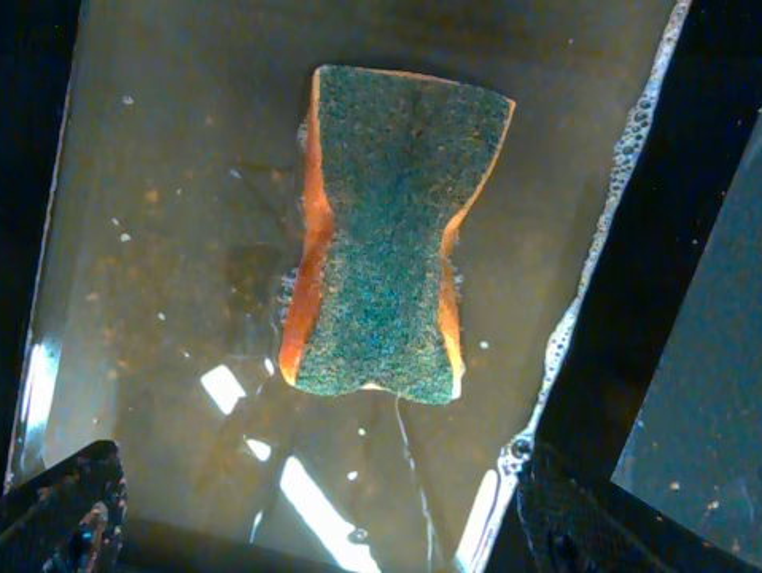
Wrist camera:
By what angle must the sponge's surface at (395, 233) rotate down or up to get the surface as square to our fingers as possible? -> Turn it 15° down
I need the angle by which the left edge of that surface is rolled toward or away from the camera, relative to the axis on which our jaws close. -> 2° away
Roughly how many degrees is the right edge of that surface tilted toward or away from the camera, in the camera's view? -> 6° away
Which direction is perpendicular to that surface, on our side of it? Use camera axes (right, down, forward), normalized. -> [0.08, 0.18, -0.98]
